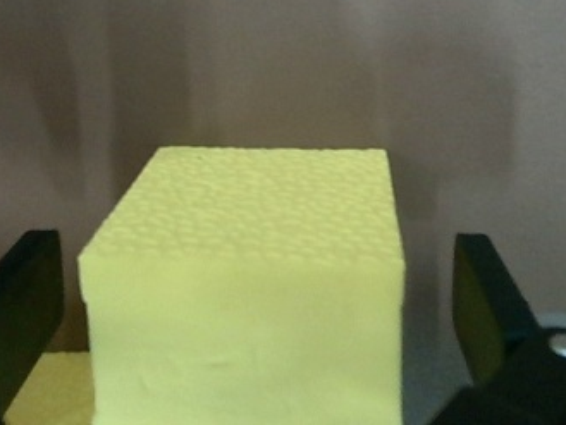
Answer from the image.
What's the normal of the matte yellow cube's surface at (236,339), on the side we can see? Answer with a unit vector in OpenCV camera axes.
(-0.09, 0.42, -0.90)

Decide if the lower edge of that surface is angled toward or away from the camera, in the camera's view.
Away.

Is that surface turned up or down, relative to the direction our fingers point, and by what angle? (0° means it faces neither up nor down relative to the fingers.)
Down by 4 degrees.

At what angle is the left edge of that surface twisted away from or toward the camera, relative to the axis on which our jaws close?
Away by 4 degrees.

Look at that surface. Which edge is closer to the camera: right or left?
Right.

